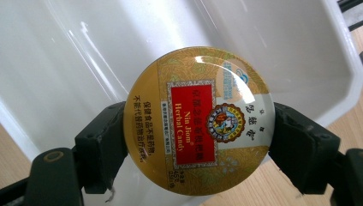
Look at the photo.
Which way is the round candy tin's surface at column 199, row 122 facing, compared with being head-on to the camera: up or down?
Down
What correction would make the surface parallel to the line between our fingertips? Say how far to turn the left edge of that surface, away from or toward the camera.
Turn it away from the camera by 2 degrees
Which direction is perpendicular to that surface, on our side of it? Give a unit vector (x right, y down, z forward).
(0.03, 0.17, -0.99)
